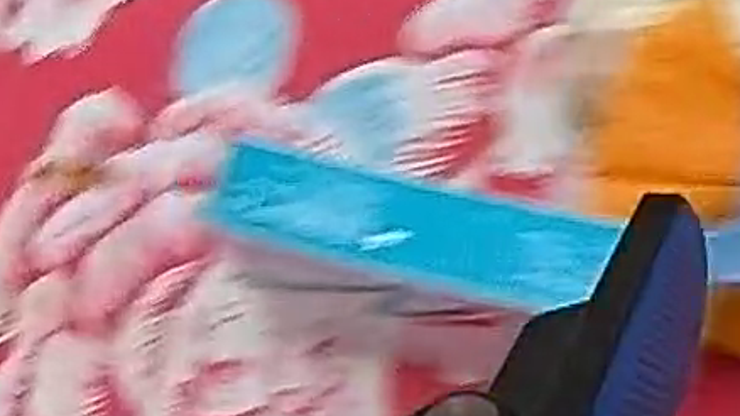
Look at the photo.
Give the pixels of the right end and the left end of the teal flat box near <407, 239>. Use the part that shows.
<613, 283> and <204, 184>

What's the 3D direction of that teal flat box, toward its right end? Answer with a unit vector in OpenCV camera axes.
x=0.93, y=0.20, z=-0.30

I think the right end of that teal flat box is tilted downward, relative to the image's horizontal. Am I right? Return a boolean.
true

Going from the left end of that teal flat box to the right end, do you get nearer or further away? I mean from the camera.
nearer

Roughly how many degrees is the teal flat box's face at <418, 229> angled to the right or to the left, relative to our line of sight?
10° left

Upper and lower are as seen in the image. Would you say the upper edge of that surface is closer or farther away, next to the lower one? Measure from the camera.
farther away

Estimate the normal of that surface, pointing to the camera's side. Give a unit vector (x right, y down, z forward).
x=-0.21, y=-0.39, z=-0.90

